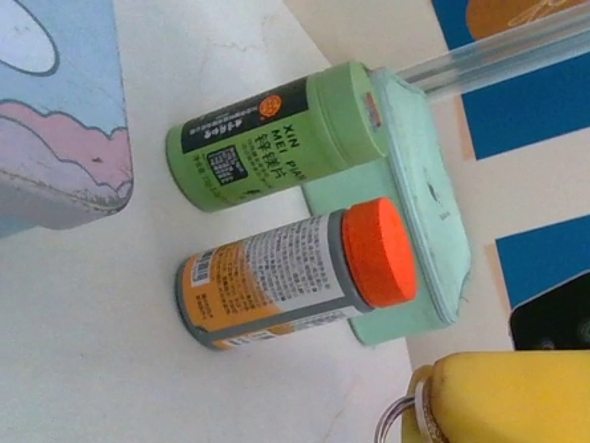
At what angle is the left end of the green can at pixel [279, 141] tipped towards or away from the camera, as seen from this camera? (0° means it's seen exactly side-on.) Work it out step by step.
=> Ends: left [174, 179]; right [379, 106]
Axis, right to left (right, down, forward): [-0.87, 0.30, 0.39]
Result: Away from the camera by 22 degrees.
